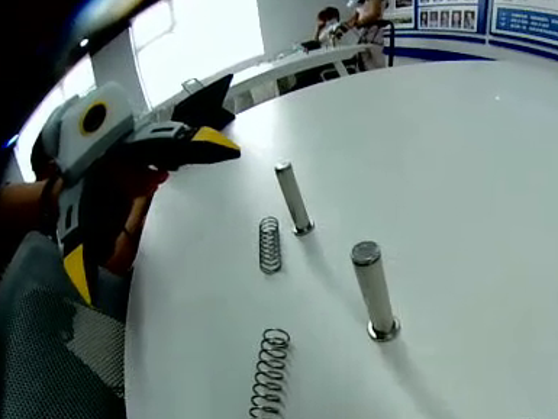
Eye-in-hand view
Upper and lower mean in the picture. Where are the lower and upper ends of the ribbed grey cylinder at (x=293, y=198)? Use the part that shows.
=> (x=306, y=233) and (x=281, y=162)
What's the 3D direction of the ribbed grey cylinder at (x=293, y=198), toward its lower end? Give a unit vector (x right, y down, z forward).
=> x=0.36, y=0.78, z=0.51
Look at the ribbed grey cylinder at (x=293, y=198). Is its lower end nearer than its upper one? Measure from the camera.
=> Nope.
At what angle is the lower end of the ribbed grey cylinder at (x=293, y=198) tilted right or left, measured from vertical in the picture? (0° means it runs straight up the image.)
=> Right by 20 deg.
